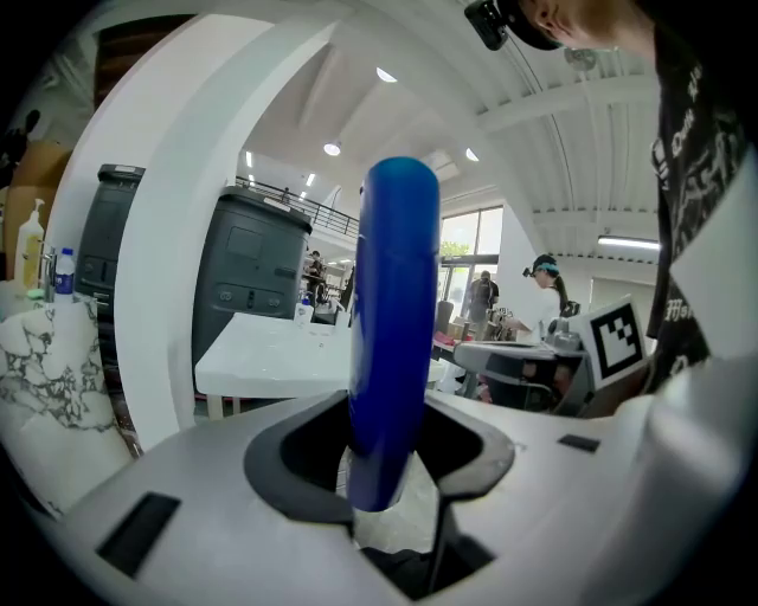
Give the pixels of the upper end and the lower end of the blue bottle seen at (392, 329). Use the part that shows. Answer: (399, 157) and (377, 511)
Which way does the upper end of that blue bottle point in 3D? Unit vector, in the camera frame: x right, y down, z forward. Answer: (0.05, -0.99, -0.11)
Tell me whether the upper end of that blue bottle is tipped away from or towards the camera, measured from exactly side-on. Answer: towards
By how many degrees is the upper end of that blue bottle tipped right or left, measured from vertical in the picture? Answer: 4 degrees right
